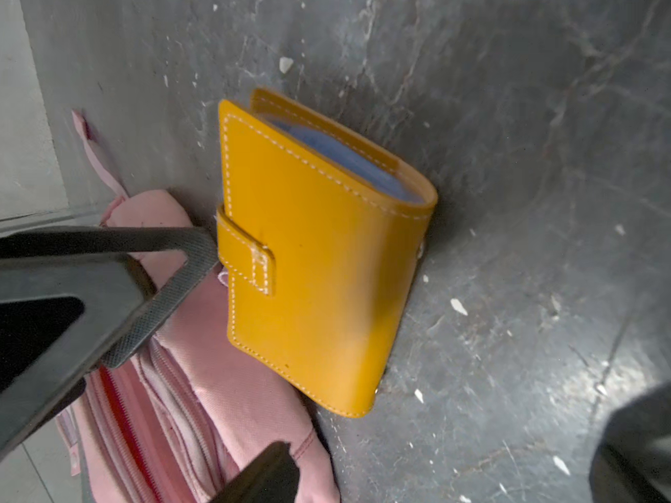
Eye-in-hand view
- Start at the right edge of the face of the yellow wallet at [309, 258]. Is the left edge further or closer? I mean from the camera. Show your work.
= Normal (right, down, forward): (-0.62, 0.41, -0.67)
Result: further
